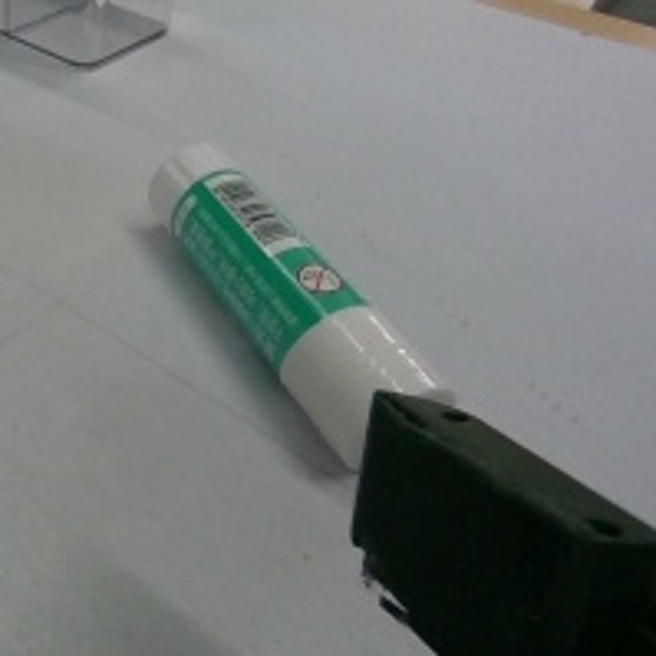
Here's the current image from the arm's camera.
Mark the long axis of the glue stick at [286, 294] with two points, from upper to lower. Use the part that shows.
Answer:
[173, 157] and [403, 437]
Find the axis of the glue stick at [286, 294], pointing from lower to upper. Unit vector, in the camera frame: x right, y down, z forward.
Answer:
(-0.54, -0.69, 0.49)
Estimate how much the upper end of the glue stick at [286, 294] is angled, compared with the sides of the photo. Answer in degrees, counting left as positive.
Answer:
39
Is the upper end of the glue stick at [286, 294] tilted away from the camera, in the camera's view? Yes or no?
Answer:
Yes
